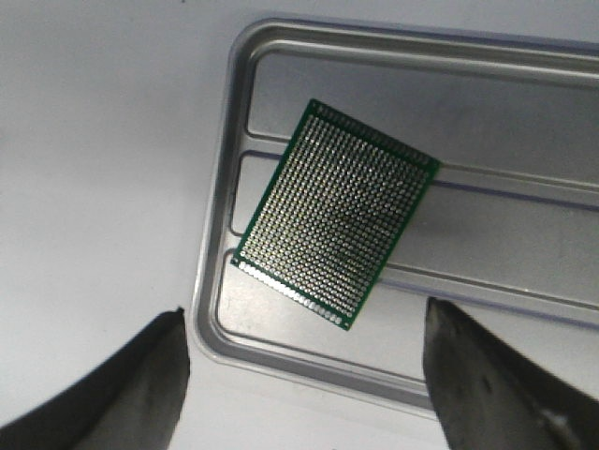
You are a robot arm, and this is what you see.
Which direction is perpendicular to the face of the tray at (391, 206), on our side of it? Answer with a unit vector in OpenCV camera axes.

x=-0.20, y=0.07, z=-0.98

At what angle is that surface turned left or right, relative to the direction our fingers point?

11° left

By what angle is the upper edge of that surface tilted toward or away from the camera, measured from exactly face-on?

2° toward

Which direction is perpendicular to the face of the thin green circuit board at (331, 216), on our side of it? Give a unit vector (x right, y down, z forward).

x=-0.20, y=0.07, z=-0.98

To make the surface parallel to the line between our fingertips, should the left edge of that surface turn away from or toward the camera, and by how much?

Turn it 11° toward the camera

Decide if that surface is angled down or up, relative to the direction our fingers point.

Up

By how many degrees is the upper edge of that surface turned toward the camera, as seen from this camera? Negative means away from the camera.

3

